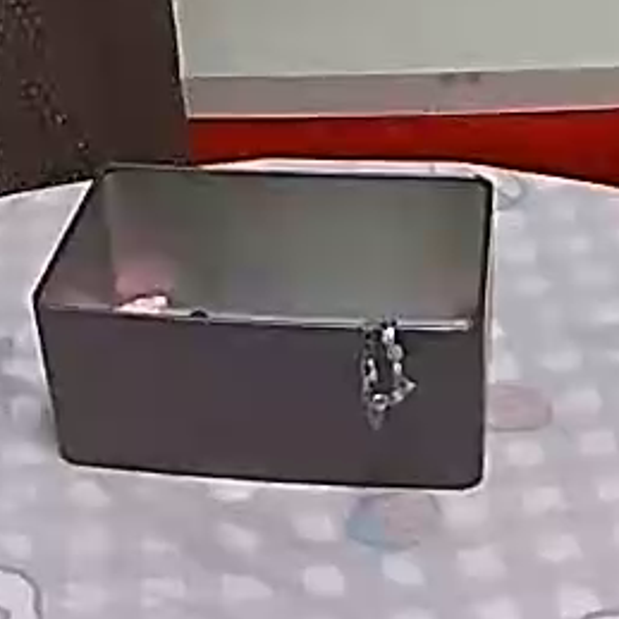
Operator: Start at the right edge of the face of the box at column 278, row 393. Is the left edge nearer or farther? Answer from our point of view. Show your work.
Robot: Normal (right, down, forward): (-0.14, 0.58, -0.81)
Result: Farther.
